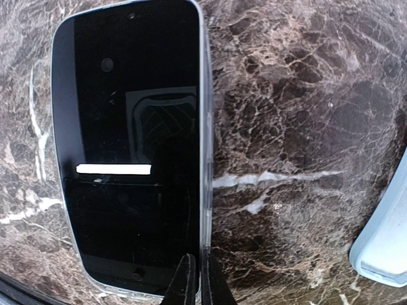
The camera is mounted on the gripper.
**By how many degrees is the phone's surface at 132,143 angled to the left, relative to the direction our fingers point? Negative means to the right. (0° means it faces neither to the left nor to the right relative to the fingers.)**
6

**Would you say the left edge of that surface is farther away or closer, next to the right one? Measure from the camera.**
farther away

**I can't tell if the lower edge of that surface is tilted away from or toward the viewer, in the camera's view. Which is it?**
away

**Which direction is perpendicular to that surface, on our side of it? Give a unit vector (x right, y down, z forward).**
[-0.09, 0.19, -0.98]

